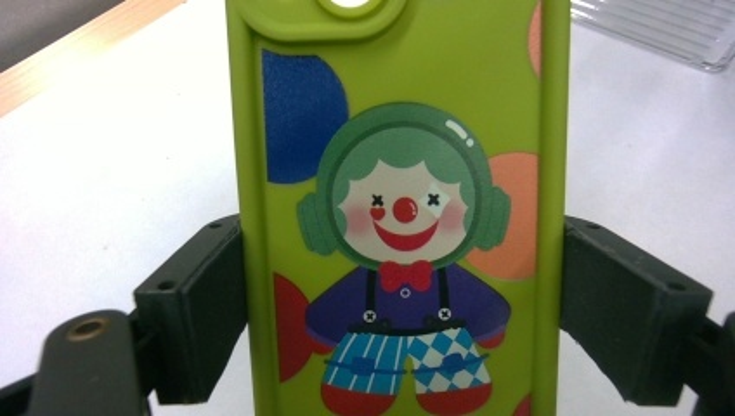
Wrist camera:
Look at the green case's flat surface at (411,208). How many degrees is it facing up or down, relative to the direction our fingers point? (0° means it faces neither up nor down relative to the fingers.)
up by 10 deg
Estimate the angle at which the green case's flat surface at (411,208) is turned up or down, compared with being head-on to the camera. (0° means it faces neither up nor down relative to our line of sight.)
down by 8 deg
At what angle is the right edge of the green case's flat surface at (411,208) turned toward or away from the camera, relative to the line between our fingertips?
0 deg
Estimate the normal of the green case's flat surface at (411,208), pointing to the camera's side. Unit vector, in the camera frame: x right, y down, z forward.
[0.01, 0.13, -0.99]
